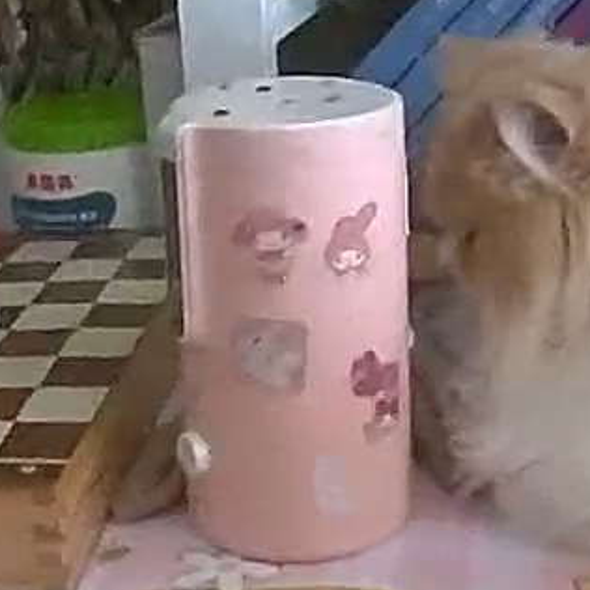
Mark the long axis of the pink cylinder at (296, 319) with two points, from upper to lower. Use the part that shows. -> (303, 76) and (289, 563)
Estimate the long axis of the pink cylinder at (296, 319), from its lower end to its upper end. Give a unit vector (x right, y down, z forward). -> [0.03, -0.94, -0.34]
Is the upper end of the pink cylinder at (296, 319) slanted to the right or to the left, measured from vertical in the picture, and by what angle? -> 2° right
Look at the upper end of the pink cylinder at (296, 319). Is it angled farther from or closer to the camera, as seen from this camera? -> closer
